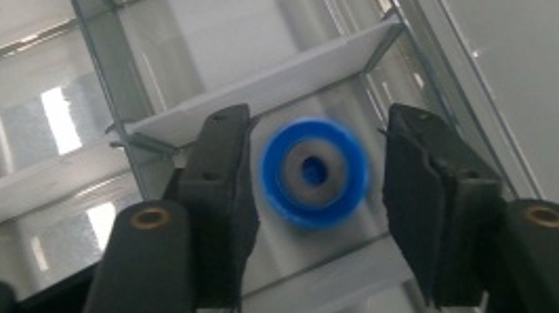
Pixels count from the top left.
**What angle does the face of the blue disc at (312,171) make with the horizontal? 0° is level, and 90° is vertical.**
13 deg

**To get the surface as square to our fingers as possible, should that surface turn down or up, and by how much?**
turn it 13 deg down

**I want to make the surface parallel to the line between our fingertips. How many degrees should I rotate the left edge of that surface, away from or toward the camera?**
turn it 2 deg away from the camera

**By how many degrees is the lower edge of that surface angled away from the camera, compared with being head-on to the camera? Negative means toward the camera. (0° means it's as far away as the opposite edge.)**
11

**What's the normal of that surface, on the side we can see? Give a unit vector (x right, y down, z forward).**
[0.05, 0.16, -0.99]

